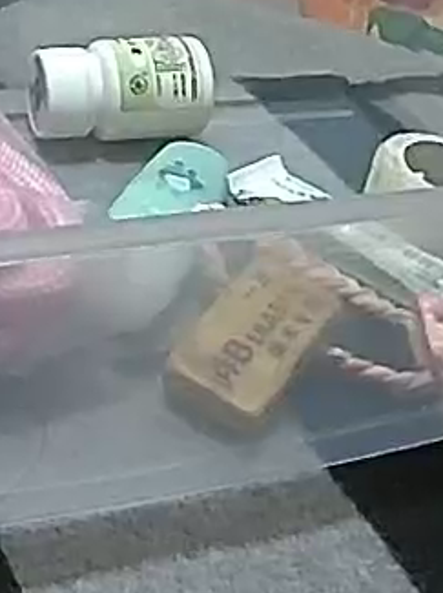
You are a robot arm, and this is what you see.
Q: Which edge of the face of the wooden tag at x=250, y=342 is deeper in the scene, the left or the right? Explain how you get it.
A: Normal (right, down, forward): (0.39, 0.66, -0.64)
Result: Right.
